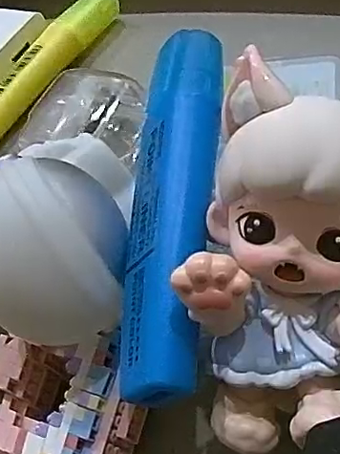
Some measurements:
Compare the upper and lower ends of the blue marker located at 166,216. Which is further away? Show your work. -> Ends: lower 148,405; upper 201,29
Axis, upper to lower (right, down, forward): (-0.12, 0.89, -0.44)
Result: upper
